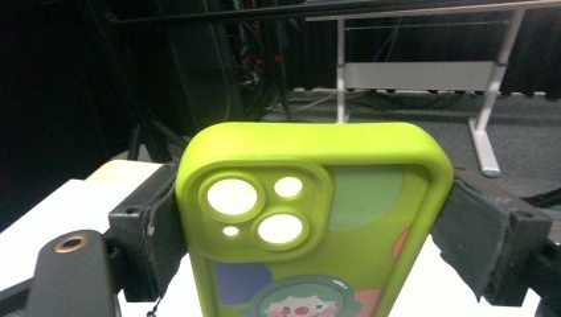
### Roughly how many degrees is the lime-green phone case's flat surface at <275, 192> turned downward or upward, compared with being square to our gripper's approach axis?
11° downward

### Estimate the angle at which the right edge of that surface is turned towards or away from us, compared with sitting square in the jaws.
4° away from us

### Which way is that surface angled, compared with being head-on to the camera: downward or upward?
Downward

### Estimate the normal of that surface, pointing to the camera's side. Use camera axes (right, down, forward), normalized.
x=0.08, y=0.49, z=-0.87

